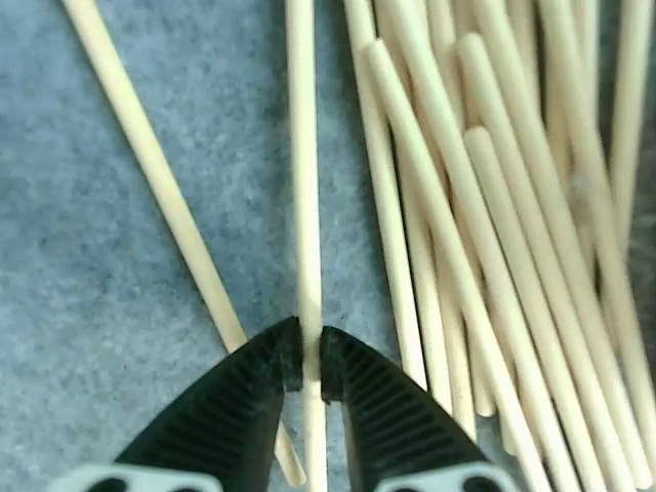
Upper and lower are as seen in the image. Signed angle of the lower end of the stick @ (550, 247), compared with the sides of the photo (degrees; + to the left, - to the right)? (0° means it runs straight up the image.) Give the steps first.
Ends: lower (622, 489); upper (483, 28)
Result: -17
